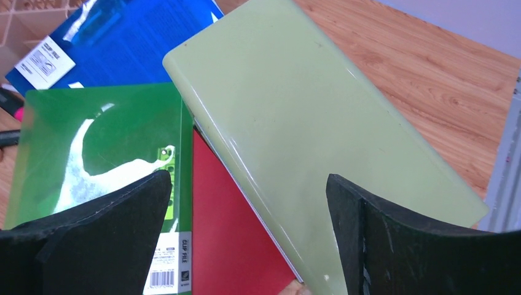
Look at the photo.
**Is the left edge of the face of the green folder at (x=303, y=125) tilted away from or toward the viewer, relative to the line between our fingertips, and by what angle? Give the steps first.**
Normal (right, down, forward): [-0.12, -0.22, -0.97]
Line between the fingertips: [1.00, -0.01, -0.01]
Result: 7 degrees away.

